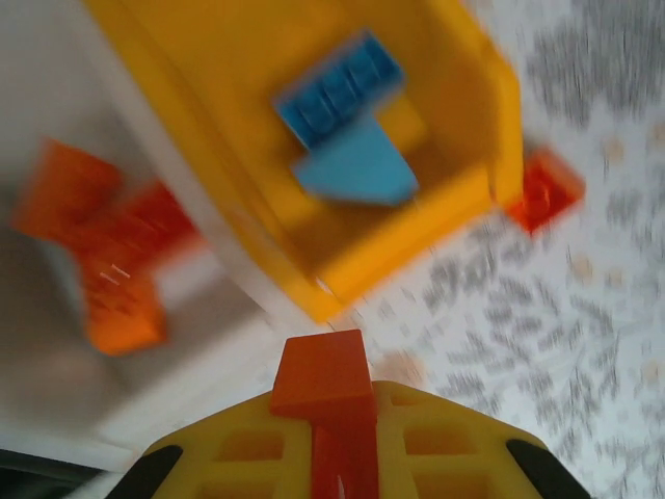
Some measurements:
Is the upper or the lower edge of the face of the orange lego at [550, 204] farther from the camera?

The lower edge

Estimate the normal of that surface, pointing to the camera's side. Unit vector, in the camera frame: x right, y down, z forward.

x=-0.51, y=0.47, z=-0.72

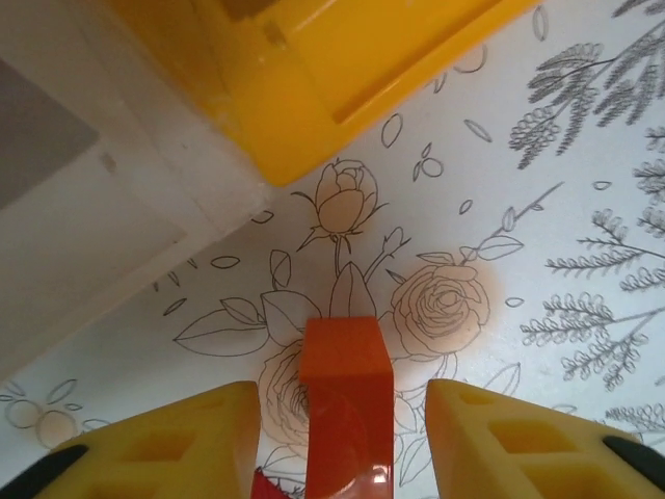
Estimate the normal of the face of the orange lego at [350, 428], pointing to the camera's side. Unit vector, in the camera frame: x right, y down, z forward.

x=-0.01, y=0.05, z=-1.00

